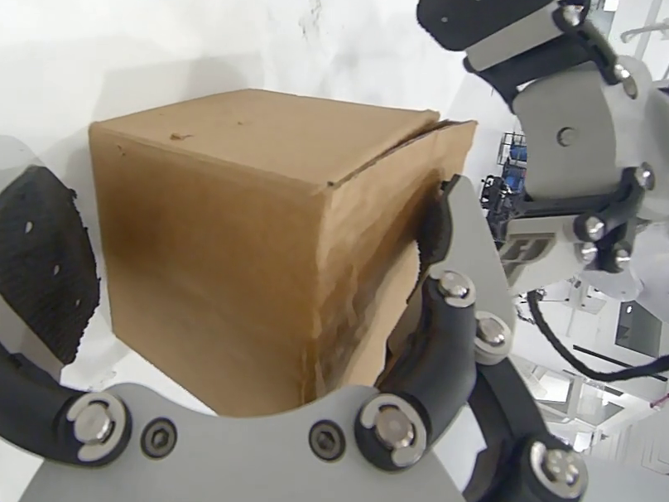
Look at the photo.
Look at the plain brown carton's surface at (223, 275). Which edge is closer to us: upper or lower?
Upper.
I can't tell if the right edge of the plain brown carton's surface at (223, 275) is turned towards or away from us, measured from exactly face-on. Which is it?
Towards.
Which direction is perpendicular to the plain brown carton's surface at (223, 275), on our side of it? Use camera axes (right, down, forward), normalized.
(-0.39, 0.44, -0.81)
